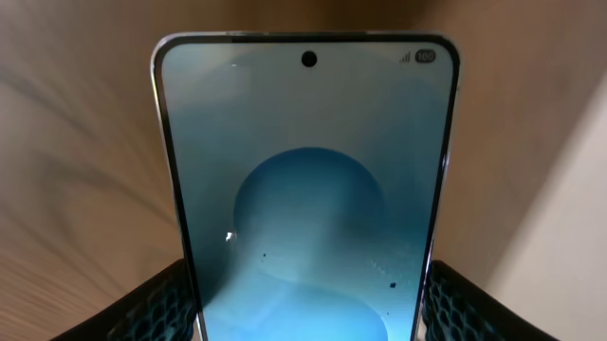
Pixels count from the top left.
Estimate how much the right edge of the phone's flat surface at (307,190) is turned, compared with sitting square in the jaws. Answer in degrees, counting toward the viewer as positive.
-2

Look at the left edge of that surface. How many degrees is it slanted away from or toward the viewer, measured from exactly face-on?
Toward by 3 degrees

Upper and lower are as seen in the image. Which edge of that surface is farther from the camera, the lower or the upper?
Lower

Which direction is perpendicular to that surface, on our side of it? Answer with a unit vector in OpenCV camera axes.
[0.03, 0.35, -0.94]

